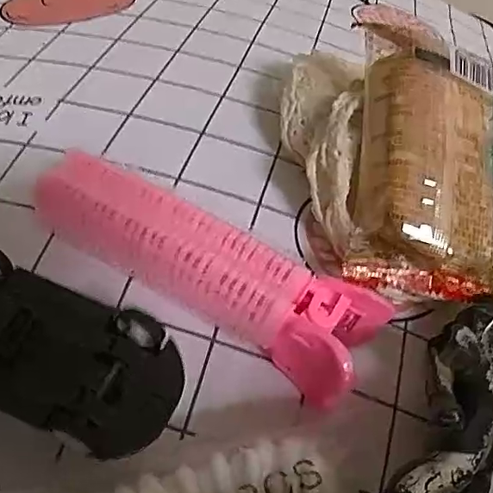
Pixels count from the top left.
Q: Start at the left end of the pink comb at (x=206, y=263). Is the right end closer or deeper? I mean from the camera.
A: closer
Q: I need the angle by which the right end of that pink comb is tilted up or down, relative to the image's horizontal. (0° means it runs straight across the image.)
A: 31° down
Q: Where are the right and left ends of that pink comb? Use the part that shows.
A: (x=363, y=367) and (x=42, y=173)
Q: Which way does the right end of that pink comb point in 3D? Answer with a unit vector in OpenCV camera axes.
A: [0.84, 0.53, -0.15]
